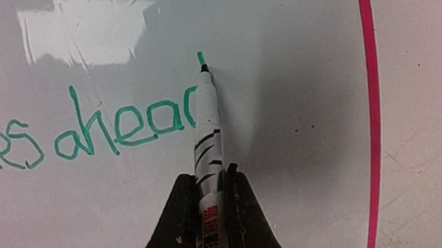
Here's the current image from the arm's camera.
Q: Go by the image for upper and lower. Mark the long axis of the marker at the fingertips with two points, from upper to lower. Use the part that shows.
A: <205, 51> and <213, 247>
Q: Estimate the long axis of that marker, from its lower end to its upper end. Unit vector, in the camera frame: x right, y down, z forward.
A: x=-0.06, y=-0.63, z=0.77
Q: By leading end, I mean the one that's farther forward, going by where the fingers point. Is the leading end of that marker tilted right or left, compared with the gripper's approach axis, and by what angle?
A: 2° left.
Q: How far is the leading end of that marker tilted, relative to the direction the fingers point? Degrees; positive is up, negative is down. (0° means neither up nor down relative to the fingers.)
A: -4
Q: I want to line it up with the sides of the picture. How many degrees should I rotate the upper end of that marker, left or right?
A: Turn it 2° right.
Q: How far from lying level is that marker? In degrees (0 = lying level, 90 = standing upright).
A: 23°.
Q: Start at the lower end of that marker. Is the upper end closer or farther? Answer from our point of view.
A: Farther.
